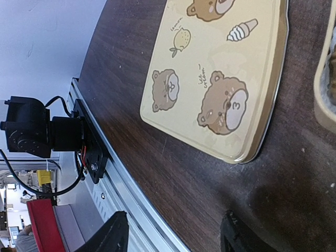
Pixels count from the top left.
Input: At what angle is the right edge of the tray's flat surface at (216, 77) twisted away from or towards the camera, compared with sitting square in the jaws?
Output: towards the camera by 44°
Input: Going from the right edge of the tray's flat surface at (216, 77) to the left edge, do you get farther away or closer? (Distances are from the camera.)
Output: farther away
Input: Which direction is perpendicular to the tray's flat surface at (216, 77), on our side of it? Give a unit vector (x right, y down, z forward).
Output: [-0.72, -0.06, -0.69]
